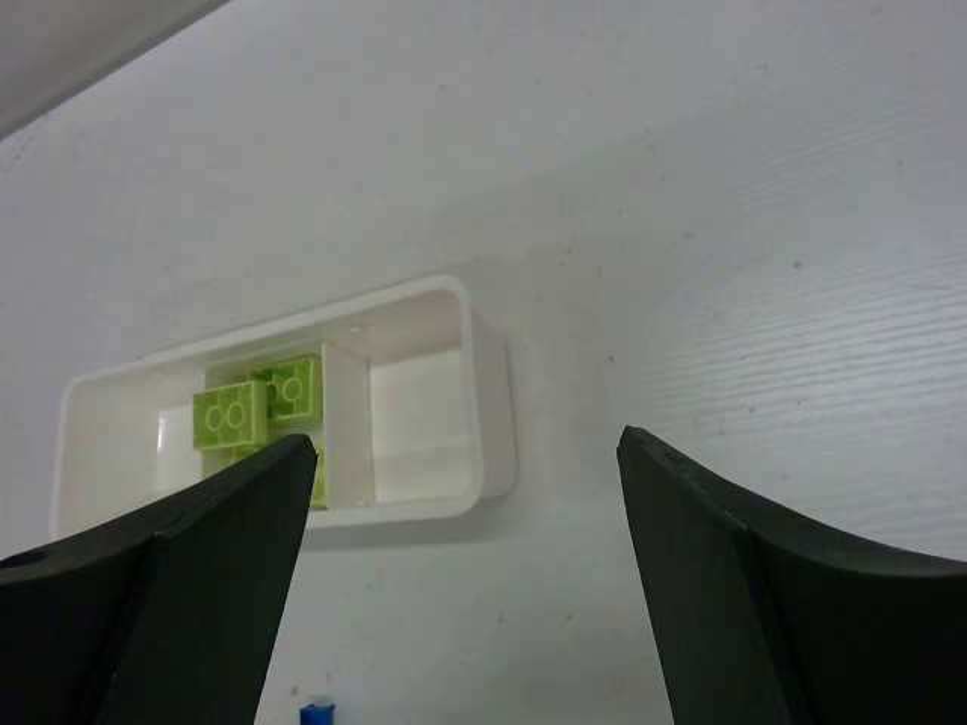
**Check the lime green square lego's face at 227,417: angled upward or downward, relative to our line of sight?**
upward

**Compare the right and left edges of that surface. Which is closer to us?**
the right edge

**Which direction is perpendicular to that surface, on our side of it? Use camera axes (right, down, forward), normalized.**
(-0.25, -0.25, -0.93)

